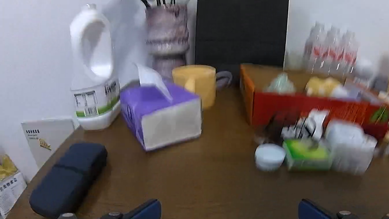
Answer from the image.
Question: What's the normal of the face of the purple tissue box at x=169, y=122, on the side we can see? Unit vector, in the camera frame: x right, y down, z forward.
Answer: [0.49, 0.32, -0.81]

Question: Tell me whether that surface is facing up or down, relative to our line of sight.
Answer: Down.

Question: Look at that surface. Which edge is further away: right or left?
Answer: Right.

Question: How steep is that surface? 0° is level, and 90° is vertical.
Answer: 90°.

